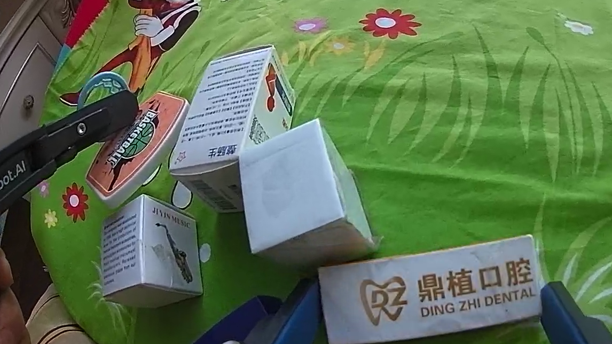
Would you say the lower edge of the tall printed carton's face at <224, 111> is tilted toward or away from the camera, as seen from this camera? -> toward the camera
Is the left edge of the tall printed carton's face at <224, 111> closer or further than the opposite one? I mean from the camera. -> further
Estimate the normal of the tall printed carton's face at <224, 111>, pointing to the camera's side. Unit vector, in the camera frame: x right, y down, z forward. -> x=-0.32, y=-0.49, z=-0.81
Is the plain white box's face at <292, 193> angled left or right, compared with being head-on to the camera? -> left
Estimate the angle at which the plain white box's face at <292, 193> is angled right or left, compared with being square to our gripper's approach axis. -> 3° left
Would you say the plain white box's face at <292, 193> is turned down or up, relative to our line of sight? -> up
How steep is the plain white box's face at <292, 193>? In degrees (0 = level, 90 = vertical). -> 0°
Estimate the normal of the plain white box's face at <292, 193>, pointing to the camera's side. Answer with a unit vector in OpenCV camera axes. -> x=-0.37, y=-0.45, z=-0.81
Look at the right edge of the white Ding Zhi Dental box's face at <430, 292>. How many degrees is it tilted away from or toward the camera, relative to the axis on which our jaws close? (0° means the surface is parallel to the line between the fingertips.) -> 2° toward the camera
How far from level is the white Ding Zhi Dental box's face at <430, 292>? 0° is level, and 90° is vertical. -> 9°
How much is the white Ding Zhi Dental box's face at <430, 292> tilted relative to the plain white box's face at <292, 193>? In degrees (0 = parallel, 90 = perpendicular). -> 9°
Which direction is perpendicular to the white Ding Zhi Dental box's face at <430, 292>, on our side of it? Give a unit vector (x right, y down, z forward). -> x=-0.38, y=-0.31, z=-0.87
